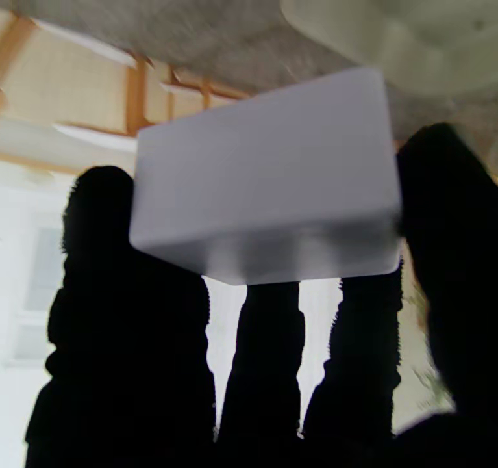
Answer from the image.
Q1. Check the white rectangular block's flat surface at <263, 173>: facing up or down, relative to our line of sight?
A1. Up.

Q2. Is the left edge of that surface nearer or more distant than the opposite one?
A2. More distant.

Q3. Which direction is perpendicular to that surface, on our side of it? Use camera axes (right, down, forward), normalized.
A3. [-0.32, -0.18, -0.93]

